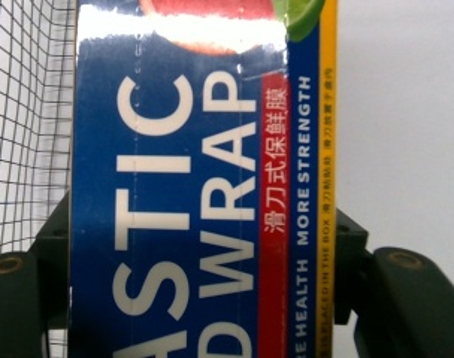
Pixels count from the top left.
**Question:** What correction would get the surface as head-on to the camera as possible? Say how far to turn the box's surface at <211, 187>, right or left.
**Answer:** Turn it 6 degrees left.

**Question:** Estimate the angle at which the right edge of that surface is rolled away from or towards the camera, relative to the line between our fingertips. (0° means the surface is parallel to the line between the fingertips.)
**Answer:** 4 degrees towards the camera.

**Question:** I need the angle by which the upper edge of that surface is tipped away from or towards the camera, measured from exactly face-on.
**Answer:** 3 degrees towards the camera.

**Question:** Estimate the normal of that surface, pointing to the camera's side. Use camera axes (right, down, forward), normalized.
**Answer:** [0.15, 0.03, -0.99]

